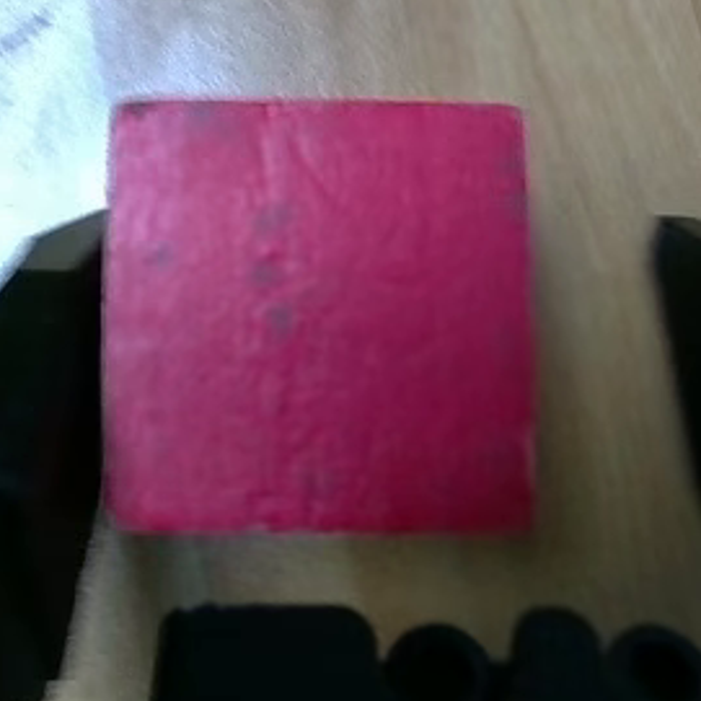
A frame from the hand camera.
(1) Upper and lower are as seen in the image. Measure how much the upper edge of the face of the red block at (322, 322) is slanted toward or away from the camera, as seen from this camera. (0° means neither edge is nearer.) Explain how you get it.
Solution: Normal (right, down, forward): (0.08, 0.03, -1.00)
Result: 0 deg
